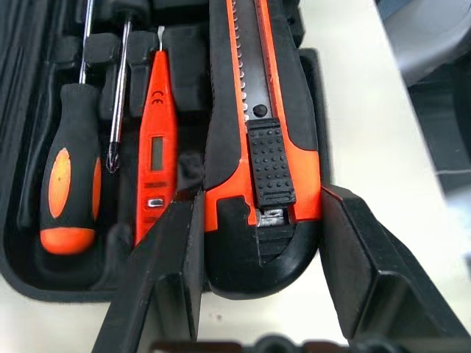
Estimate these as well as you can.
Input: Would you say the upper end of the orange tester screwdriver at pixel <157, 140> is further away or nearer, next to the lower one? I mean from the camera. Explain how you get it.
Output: Ends: upper <164, 27>; lower <152, 245>
Axis, lower to upper (right, down, forward): x=-0.05, y=-0.93, z=0.37
Result: further away
